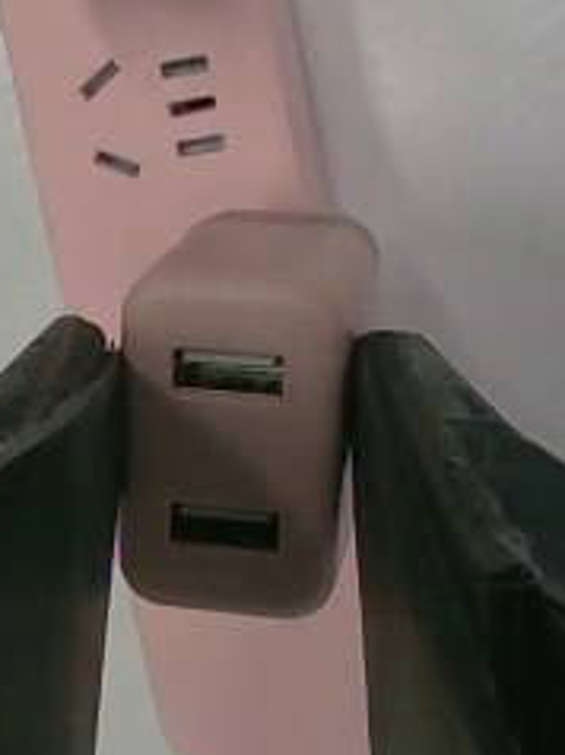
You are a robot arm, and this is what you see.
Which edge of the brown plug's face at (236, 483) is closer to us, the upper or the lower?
The upper edge.
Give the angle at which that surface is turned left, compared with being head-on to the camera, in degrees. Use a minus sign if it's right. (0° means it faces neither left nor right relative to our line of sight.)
7
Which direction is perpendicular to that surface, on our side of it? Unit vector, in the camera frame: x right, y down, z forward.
x=-0.09, y=0.28, z=-0.96
